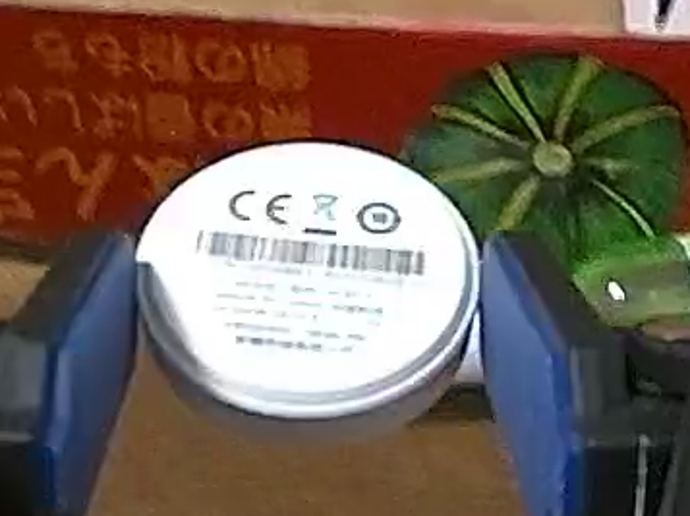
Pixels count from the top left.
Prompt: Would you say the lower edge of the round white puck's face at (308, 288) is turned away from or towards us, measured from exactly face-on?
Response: Towards us

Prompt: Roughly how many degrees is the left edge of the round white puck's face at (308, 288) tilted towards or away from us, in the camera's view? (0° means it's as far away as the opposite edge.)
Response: 4° towards us

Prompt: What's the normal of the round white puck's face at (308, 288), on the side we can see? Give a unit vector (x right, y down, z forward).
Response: x=0.08, y=-0.65, z=-0.75

